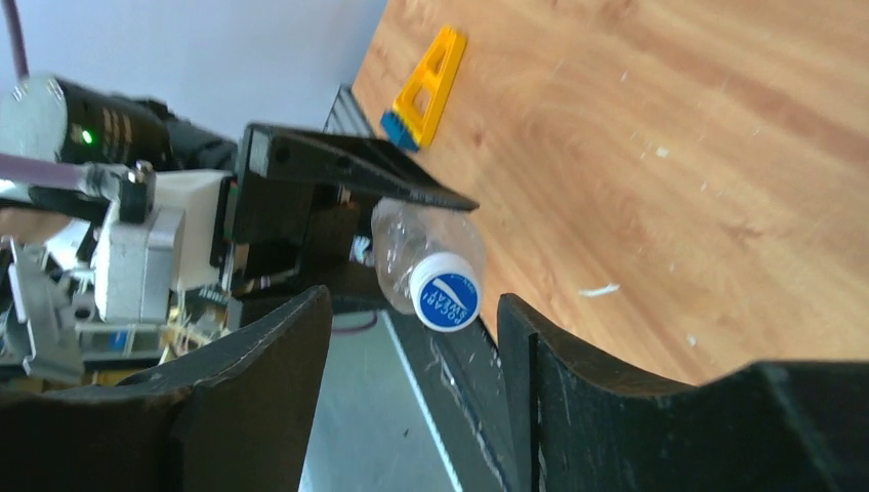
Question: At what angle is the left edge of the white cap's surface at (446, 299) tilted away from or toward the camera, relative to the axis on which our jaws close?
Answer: 4 degrees toward.

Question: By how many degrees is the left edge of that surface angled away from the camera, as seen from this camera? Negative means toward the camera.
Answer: -6

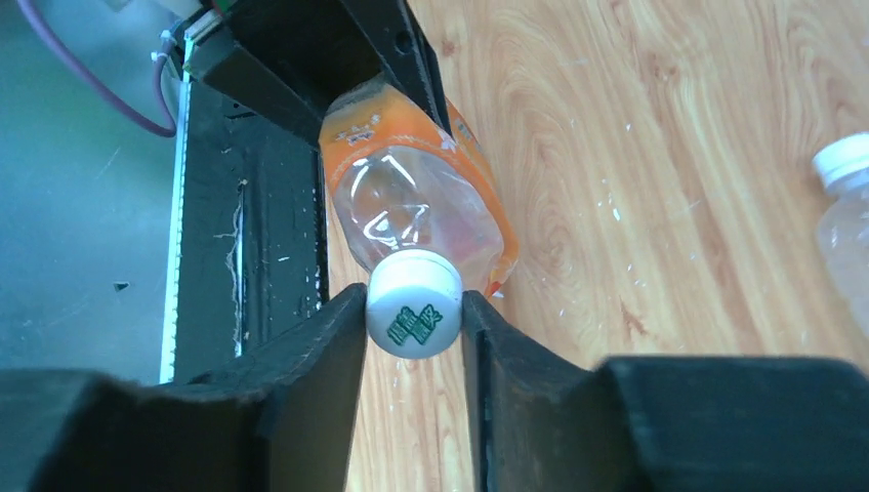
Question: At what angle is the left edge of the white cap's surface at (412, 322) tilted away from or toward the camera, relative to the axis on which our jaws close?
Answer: 1 degree toward.

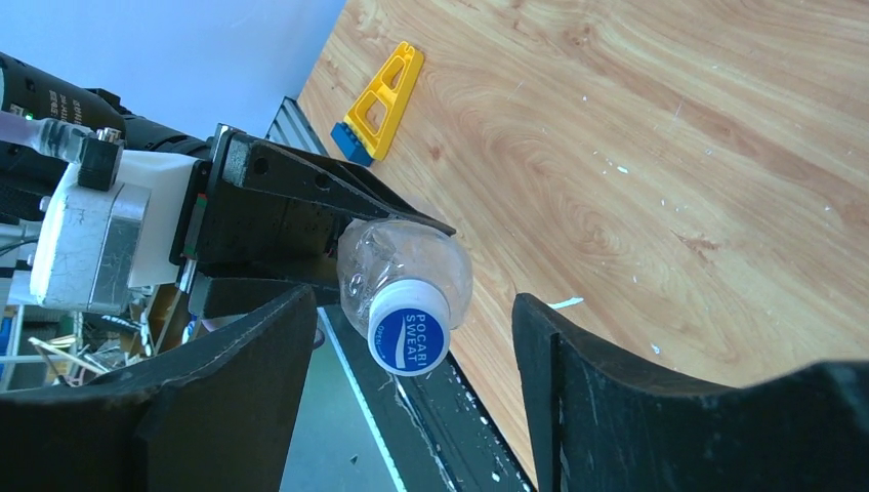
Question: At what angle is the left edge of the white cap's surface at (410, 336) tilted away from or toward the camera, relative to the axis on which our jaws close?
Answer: 4 degrees toward.

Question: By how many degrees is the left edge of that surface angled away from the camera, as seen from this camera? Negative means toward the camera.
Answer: -1

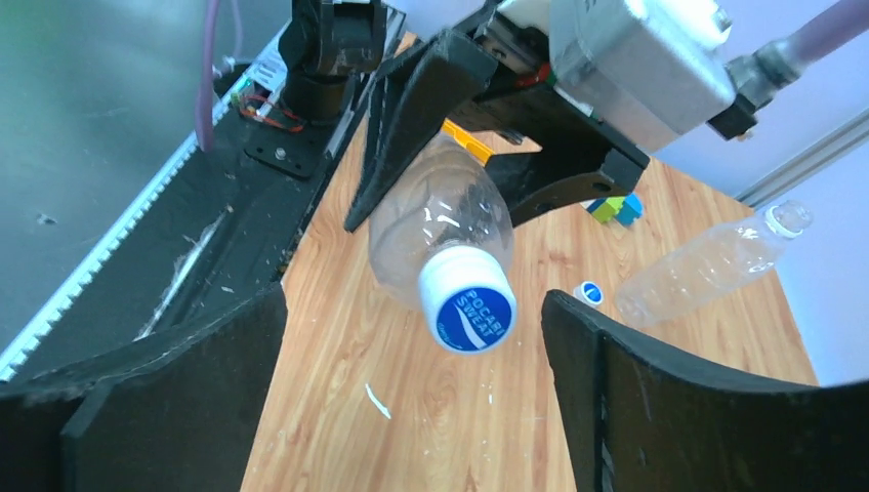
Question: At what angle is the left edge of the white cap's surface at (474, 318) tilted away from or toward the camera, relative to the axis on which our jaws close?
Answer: 8 degrees toward.

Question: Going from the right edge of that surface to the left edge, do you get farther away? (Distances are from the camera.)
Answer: No.

